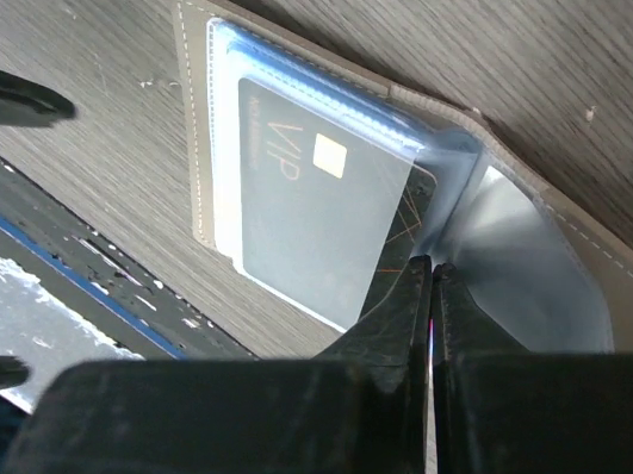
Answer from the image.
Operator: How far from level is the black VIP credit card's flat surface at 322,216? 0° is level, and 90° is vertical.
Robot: 1°
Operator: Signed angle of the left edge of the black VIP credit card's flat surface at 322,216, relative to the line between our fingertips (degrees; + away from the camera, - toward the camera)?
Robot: 22
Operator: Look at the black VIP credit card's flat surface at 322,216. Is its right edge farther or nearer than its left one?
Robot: Nearer
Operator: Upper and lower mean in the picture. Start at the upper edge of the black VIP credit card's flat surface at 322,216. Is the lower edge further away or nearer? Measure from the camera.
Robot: Further away
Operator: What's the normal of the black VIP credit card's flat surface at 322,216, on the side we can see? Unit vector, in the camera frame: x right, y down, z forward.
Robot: (-0.53, 0.64, -0.56)
